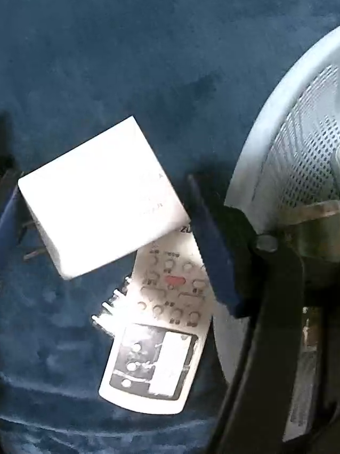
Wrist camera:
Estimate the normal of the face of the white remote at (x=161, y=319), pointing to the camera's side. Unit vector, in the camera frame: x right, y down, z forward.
(-0.16, -0.07, -0.99)
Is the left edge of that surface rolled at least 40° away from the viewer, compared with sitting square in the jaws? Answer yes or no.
no
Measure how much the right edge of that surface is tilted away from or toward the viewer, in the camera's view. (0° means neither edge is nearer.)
10° toward
